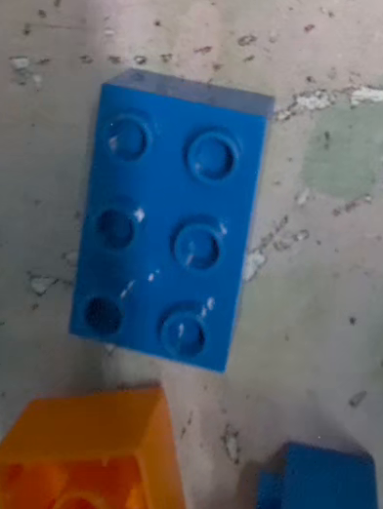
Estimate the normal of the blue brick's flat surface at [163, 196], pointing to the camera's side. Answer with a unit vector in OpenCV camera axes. (-0.19, 0.38, -0.90)
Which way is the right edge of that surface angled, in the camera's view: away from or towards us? Towards us
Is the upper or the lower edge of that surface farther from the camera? The lower edge
